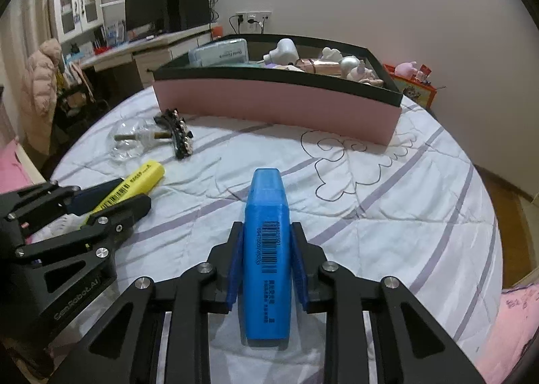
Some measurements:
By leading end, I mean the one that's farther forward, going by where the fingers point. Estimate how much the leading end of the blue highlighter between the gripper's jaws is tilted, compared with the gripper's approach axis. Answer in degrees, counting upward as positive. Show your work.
Ends: upper column 268, row 168; lower column 265, row 340
Axis, lower to upper (right, down, forward): [0.01, -0.87, 0.49]
Fingers: [-0.02, -0.32, 0.95]
Result: 42
